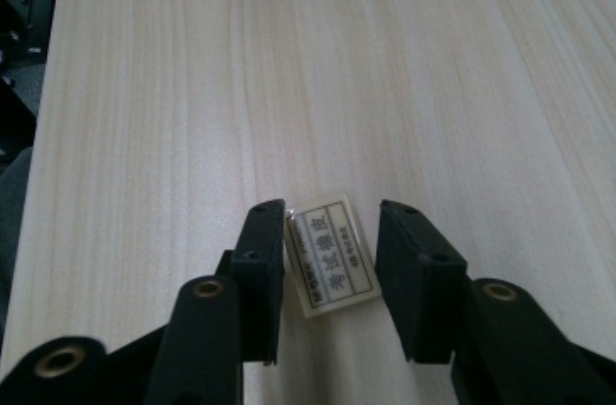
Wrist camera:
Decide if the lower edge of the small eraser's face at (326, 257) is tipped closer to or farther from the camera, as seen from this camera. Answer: Closer.
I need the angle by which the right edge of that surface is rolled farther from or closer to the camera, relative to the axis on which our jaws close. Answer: 6° closer.
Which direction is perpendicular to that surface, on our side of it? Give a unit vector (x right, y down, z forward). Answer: x=-0.06, y=-0.30, z=-0.95
